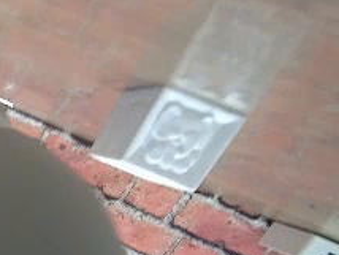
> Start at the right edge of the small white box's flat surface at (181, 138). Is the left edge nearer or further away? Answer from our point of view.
nearer
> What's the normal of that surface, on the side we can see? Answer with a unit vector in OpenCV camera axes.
(0.44, 0.09, -0.89)
